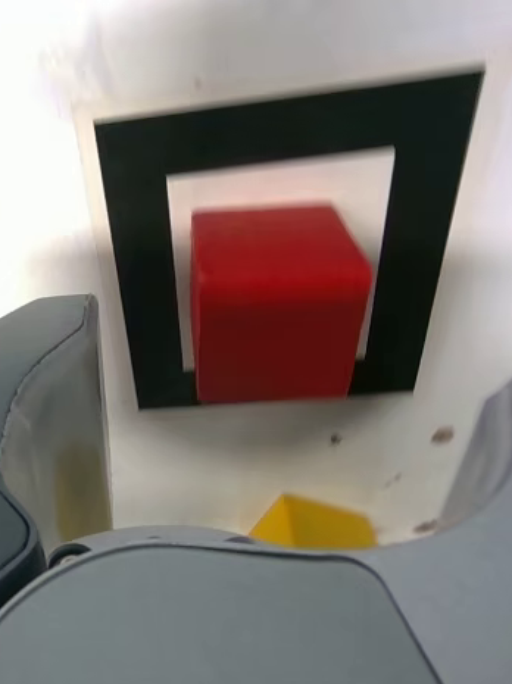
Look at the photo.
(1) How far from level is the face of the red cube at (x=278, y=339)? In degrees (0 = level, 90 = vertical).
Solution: 2 degrees
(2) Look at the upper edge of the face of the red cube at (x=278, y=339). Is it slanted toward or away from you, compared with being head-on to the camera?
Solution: toward
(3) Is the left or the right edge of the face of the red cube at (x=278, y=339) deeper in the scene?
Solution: right
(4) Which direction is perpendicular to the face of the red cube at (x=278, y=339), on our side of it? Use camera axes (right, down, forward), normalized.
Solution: x=0.12, y=0.61, z=-0.78
